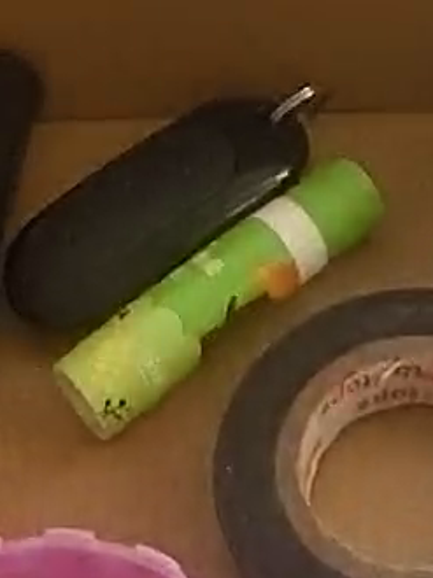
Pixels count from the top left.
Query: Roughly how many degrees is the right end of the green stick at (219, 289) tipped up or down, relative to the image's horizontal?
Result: Up by 38°
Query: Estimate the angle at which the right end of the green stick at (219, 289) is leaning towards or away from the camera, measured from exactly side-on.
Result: Away from the camera by 18°
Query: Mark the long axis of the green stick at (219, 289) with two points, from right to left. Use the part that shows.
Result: (370, 174) and (73, 410)
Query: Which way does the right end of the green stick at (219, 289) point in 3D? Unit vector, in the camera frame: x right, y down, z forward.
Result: [0.76, -0.58, 0.30]
